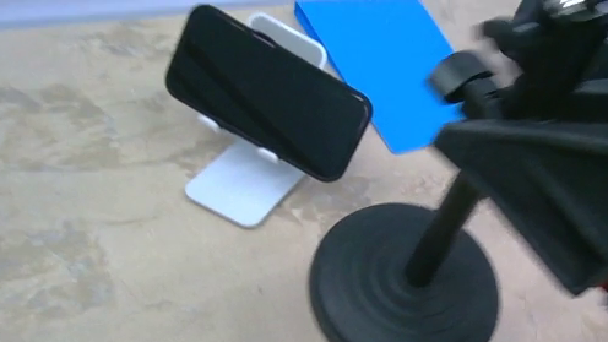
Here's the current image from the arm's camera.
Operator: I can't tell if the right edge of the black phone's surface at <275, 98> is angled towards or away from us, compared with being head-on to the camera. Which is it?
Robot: Towards us.
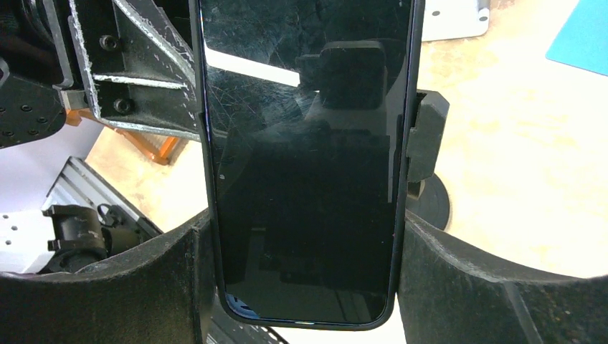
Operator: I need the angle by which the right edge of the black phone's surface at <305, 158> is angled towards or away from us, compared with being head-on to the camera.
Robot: Towards us by 5°.
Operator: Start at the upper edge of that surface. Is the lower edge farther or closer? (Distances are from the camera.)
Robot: Farther.
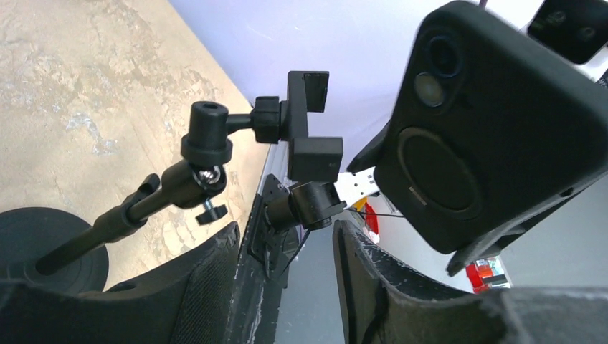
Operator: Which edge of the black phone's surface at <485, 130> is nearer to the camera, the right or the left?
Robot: The right edge.
